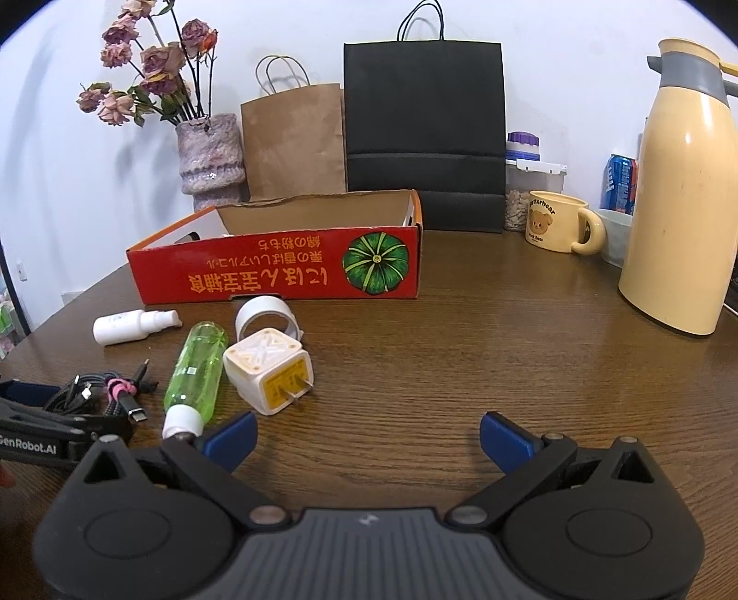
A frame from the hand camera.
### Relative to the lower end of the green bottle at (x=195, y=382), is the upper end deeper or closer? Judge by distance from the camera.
Deeper.

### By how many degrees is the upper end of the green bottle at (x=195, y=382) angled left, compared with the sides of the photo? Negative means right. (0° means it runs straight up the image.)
-16

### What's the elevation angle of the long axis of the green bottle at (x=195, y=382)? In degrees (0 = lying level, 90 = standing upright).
3°.

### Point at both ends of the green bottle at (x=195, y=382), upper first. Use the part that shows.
(x=214, y=323) and (x=179, y=443)

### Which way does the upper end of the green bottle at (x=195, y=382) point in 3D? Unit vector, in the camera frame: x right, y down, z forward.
(-0.18, -0.48, 0.86)

